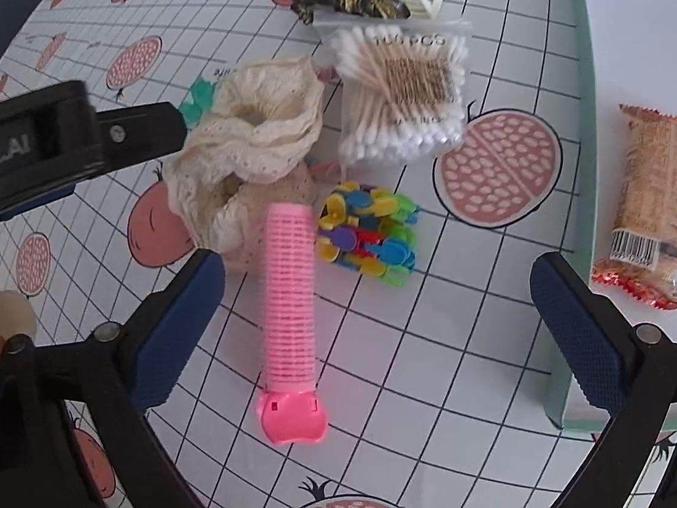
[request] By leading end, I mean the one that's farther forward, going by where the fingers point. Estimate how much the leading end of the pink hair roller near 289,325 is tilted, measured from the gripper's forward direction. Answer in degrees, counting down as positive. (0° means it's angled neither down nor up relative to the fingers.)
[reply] -56
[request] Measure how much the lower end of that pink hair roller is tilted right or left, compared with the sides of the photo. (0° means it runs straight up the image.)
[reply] 0 degrees.
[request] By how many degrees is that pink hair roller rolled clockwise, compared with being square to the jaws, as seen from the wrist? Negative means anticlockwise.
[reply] 0
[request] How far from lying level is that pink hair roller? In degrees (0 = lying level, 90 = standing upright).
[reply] 9 degrees.
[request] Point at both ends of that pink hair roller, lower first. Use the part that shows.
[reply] 293,445 and 291,203
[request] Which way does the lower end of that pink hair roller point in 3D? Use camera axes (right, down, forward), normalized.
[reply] [-0.01, 1.00, -0.04]
